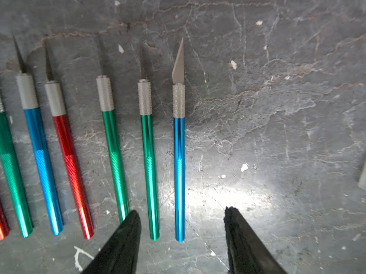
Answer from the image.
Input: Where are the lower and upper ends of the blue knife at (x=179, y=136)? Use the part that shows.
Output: (x=180, y=242) and (x=178, y=38)
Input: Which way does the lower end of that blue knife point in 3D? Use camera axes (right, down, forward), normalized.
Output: [0.01, 0.96, 0.29]
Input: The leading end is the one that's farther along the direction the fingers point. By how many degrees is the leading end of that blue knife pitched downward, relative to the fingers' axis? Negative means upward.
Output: -75
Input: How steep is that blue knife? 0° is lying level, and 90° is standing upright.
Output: 3 degrees
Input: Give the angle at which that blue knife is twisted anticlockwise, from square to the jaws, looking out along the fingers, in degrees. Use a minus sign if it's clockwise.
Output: 0
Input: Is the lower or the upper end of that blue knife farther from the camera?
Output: lower
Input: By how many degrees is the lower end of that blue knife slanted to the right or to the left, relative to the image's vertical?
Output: right by 1 degree
